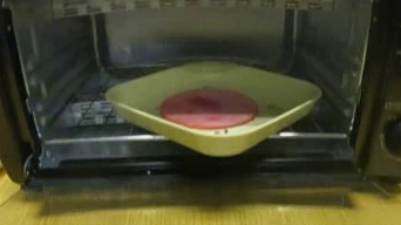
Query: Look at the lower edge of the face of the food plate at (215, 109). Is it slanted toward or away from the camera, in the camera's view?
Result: Toward
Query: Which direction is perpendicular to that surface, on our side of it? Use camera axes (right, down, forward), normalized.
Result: (-0.04, -0.88, -0.47)
